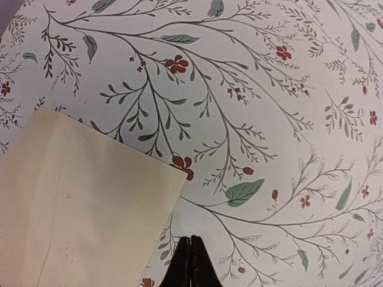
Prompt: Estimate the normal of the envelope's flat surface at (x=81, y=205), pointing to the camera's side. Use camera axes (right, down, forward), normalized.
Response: [0.07, 0.01, -1.00]

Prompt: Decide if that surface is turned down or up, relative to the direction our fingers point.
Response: up

